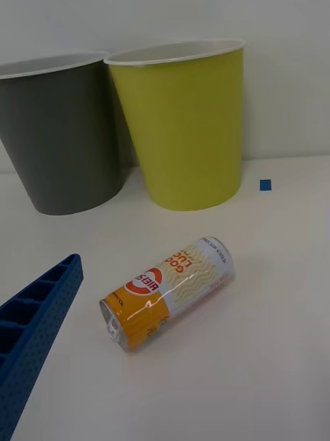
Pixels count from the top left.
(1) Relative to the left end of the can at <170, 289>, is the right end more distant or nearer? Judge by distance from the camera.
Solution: more distant
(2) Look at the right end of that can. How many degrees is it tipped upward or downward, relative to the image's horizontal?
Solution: upward by 35 degrees
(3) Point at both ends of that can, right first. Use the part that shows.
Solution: <227, 250> and <108, 332>
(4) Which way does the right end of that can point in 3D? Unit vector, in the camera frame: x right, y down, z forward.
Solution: [0.80, -0.43, 0.41]
